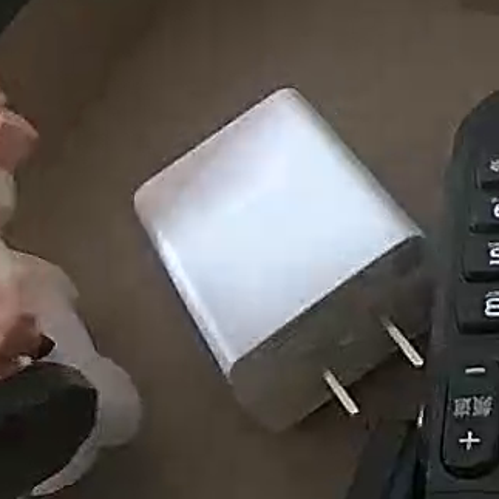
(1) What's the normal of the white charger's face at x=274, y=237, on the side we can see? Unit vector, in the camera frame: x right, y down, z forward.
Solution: [-0.41, -0.52, -0.75]
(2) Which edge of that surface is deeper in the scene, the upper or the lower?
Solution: the upper edge
